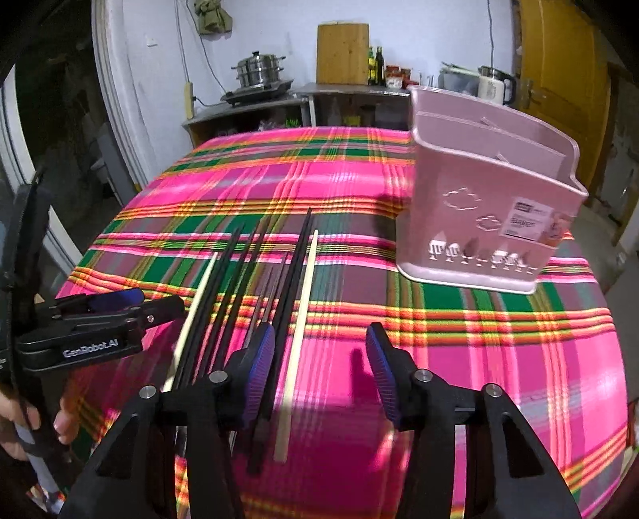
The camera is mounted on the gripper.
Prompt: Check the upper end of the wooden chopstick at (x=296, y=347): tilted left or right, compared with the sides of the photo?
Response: right

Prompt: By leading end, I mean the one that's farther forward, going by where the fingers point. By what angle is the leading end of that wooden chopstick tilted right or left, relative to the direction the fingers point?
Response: right by 8°

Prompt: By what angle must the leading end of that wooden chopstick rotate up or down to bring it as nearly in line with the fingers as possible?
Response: turn it down by 34°

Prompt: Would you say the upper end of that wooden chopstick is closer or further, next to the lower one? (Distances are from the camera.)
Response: further

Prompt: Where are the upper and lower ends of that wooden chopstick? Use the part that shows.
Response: (x=316, y=229) and (x=277, y=462)

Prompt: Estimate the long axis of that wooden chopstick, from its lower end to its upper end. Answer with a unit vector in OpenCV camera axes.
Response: x=0.11, y=-0.72, z=0.68

